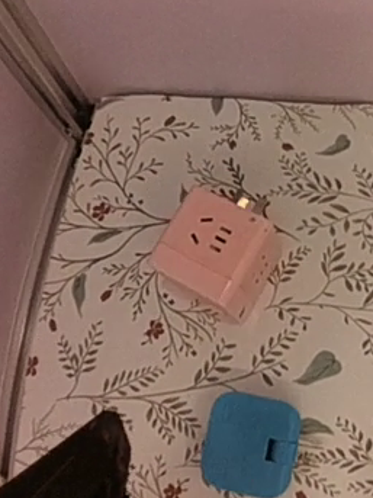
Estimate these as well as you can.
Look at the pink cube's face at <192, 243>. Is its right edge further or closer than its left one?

closer

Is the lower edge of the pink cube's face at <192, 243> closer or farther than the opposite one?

closer

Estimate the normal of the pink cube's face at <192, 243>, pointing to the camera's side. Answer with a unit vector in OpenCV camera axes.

(-0.28, -0.30, -0.91)

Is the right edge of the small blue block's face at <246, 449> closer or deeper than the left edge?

closer

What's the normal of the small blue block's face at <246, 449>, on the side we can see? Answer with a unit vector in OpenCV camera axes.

(-0.25, -0.29, -0.92)

